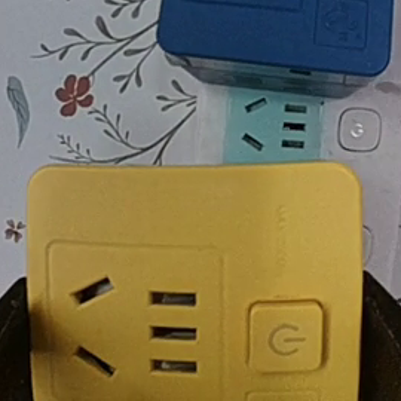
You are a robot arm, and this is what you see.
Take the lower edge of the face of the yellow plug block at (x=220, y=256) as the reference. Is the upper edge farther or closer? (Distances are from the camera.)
closer
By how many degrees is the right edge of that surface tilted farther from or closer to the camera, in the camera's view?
5 degrees closer to the camera
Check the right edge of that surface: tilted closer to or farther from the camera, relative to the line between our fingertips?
closer to the camera
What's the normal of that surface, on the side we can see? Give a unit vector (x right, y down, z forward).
(-0.13, 0.09, -0.99)
